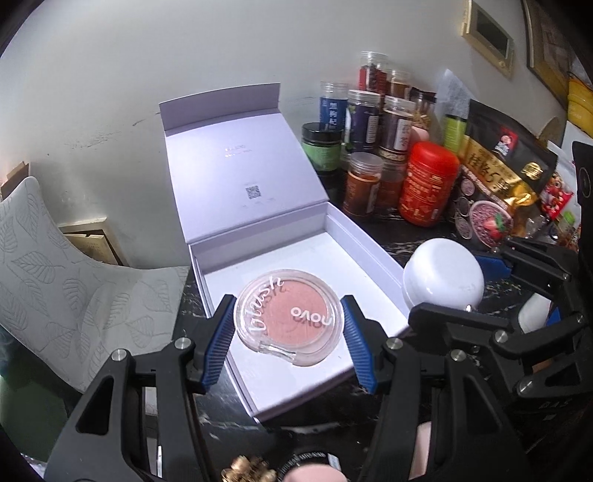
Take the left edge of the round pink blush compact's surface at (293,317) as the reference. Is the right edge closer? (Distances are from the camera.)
No

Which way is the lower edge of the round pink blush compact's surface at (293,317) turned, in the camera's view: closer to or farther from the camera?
Closer to the camera

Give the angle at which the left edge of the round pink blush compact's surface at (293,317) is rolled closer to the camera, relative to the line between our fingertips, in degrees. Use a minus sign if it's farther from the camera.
9

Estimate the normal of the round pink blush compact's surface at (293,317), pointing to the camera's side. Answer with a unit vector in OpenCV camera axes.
x=0.19, y=-0.63, z=-0.76

